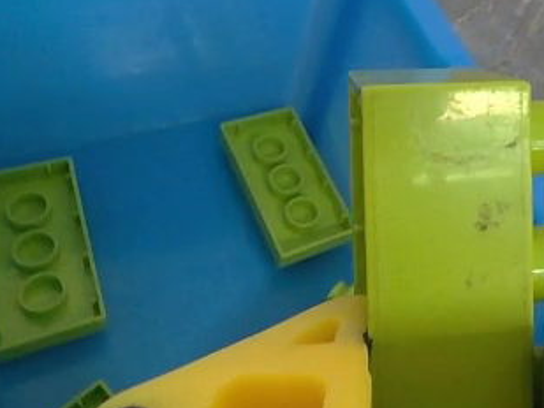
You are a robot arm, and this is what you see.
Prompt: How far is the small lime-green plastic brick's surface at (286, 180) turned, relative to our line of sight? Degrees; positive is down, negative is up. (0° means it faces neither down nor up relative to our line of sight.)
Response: -32

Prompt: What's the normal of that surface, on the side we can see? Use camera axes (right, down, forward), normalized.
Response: x=0.09, y=-0.49, z=-0.87

